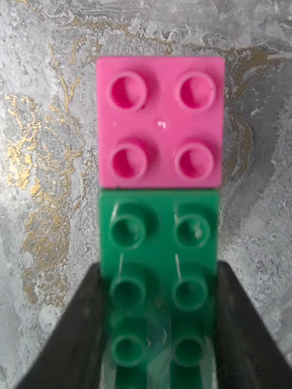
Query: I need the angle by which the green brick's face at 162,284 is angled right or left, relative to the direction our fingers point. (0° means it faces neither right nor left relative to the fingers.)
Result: 2° right
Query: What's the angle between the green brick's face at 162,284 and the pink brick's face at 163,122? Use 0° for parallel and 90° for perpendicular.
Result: 2°
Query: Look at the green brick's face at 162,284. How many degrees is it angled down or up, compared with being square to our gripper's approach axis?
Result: 24° up
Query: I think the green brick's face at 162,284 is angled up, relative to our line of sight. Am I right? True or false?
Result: false
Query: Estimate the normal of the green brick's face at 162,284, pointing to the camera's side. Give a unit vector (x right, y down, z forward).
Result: x=-0.02, y=0.31, z=-0.95
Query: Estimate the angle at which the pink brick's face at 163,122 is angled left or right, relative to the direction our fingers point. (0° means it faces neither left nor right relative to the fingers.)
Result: 1° right
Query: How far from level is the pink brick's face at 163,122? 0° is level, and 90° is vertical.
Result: 9°
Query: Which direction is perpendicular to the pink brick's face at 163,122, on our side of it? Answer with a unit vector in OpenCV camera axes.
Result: x=-0.04, y=0.29, z=-0.96
